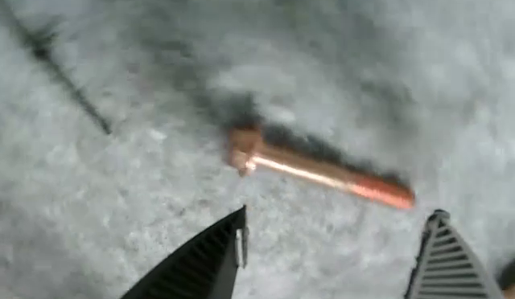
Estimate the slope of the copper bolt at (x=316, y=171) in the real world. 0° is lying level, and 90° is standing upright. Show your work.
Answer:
Ends: right (x=414, y=200); left (x=227, y=144)
Axis, left to right (right, down, forward): x=0.95, y=0.29, z=0.14
Up: x=0.00, y=0.31, z=-0.95
Result: 3 degrees
